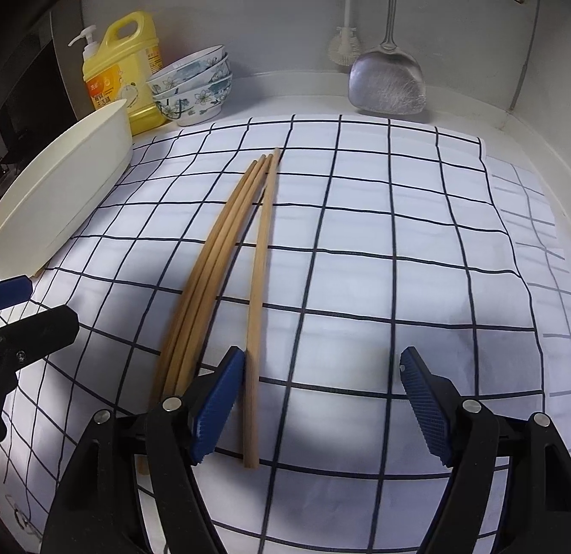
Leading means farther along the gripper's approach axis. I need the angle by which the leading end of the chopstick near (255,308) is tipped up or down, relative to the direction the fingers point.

45 degrees up

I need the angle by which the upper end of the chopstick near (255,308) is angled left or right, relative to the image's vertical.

5 degrees right

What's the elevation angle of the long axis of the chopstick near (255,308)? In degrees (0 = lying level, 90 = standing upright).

1 degree

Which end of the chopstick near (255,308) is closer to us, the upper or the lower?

the lower end

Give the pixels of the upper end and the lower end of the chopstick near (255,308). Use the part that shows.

(277,148) and (251,468)

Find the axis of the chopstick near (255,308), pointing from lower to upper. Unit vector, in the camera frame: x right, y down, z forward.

(0.03, -0.84, 0.55)

